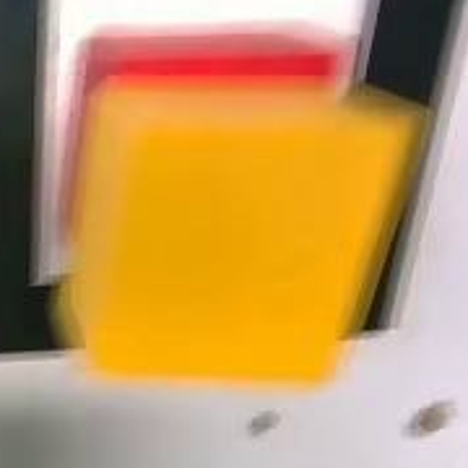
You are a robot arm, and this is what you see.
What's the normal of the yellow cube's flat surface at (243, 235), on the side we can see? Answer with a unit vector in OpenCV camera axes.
(0.22, 0.34, -0.91)
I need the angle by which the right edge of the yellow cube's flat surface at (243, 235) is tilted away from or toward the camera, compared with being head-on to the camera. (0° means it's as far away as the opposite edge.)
Away from the camera by 14°.
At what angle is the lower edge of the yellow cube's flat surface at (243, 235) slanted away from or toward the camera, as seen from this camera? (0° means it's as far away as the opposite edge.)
Away from the camera by 21°.
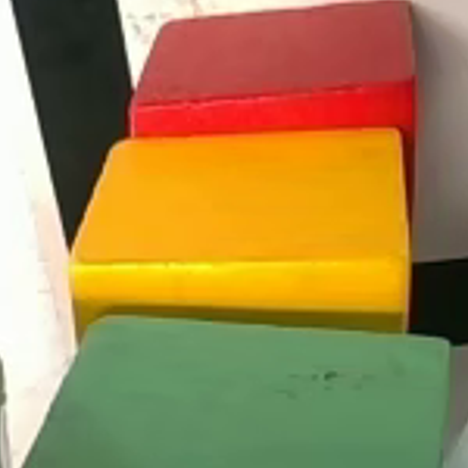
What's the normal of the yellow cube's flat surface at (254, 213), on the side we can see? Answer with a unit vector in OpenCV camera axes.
(-0.05, -0.88, -0.47)
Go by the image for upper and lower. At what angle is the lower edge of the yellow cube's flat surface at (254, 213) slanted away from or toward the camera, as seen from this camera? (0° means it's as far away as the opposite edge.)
Toward the camera by 63°.
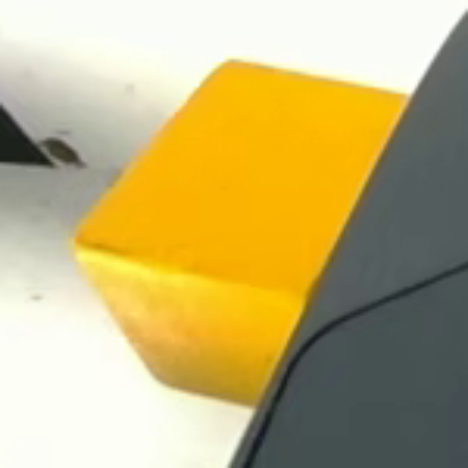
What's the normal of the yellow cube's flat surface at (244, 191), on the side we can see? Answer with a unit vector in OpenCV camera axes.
(-0.28, -0.59, -0.76)
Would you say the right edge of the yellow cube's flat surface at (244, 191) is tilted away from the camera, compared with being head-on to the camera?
No.
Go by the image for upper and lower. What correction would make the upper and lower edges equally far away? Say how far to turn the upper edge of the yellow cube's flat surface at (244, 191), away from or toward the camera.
Turn it toward the camera by 39°.
